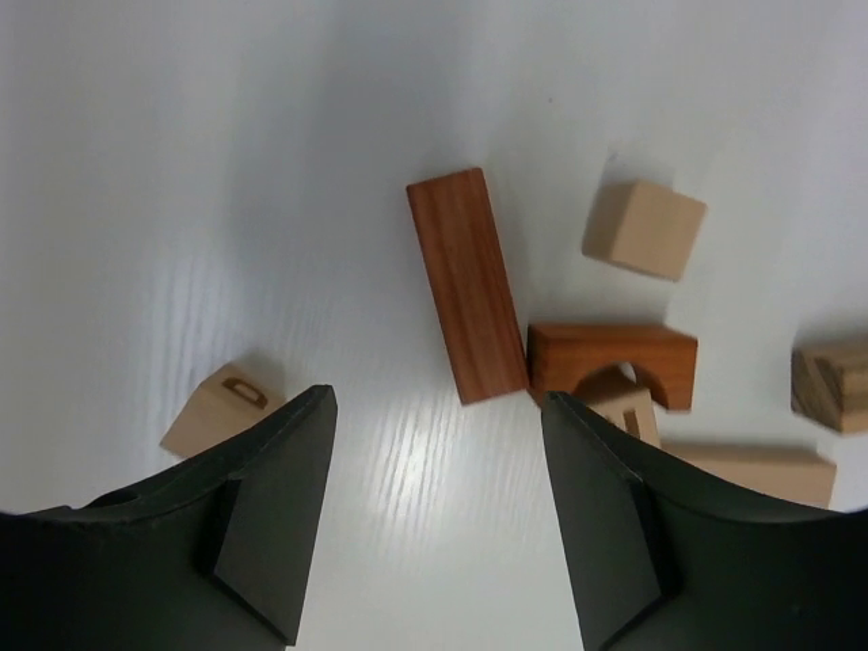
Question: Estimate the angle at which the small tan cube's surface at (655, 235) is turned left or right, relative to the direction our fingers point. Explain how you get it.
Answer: Normal (right, down, forward): (0.06, 0.17, -0.98)
Fingers: (0.00, -0.75, 0.67)
Result: 5° right

